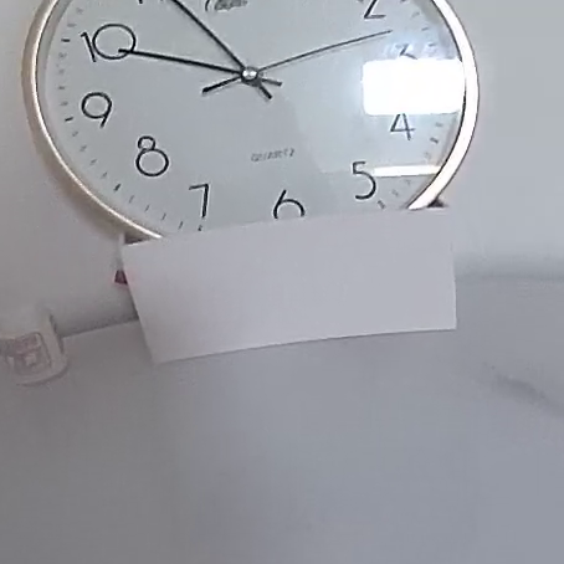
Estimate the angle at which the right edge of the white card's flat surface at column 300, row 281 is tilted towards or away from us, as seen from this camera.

away from us by 8°

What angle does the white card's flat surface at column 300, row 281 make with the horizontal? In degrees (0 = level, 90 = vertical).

89°

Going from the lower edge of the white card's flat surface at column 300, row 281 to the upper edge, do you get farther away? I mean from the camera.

no

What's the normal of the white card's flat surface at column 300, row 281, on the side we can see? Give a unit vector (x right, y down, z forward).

[0.11, 0.34, -0.93]

